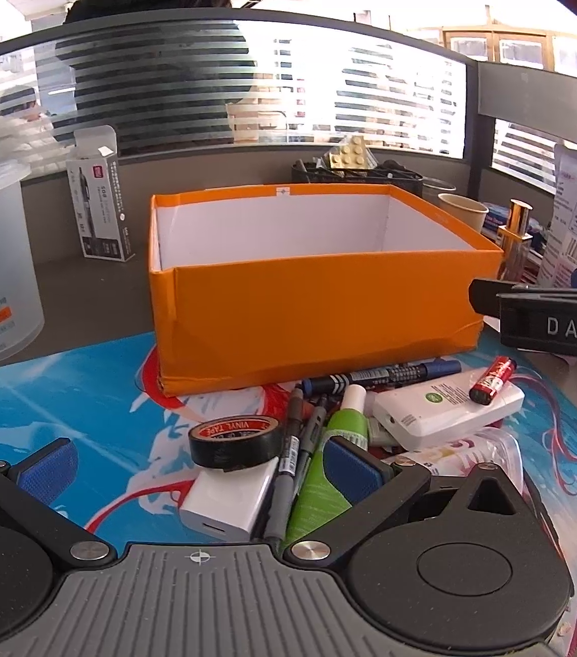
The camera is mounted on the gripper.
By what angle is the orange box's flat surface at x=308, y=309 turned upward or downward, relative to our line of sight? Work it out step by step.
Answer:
Normal (right, down, forward): (0.26, 0.53, -0.81)
Result: 30° downward.
